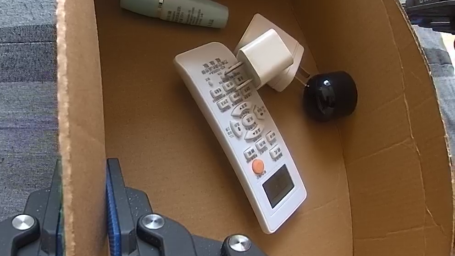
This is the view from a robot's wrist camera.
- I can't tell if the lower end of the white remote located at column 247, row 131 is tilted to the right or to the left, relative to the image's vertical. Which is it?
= To the right.
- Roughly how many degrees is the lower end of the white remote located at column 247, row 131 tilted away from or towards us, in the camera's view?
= 5 degrees away from us.
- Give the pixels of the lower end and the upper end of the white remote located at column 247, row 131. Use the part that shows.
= column 289, row 223 and column 194, row 43
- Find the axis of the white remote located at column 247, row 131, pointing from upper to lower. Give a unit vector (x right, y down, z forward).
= [0.50, 0.86, 0.03]
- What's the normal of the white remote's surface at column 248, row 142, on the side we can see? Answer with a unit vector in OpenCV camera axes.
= [0.51, -0.27, -0.82]
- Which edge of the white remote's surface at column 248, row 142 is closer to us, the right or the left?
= The left edge.
